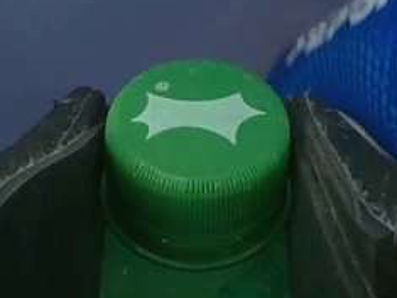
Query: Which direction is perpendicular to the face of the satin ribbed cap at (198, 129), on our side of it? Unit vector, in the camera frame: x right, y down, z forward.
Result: x=0.05, y=-0.61, z=-0.79
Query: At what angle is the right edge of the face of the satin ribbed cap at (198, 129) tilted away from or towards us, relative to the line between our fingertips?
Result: 4° away.
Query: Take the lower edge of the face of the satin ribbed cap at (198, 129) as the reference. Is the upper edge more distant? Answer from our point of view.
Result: Yes.
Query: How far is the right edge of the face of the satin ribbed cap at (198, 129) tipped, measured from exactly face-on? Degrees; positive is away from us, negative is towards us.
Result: 4
